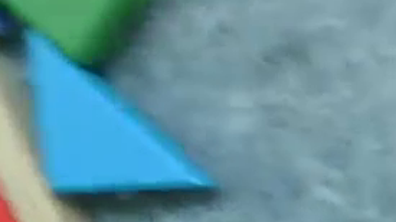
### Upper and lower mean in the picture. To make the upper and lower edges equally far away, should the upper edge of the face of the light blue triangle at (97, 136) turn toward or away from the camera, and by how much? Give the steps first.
Normal (right, down, forward): [-0.46, -0.05, -0.89]
Result: 0 deg.

